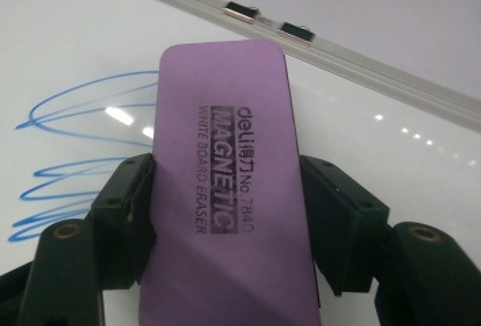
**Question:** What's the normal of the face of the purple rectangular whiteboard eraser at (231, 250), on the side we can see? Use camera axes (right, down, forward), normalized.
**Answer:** (0.08, -0.34, -0.94)

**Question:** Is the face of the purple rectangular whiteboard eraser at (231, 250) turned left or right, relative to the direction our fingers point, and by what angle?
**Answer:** 5 deg left

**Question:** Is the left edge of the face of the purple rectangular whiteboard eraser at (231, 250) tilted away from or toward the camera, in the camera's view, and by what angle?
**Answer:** 3 deg toward the camera

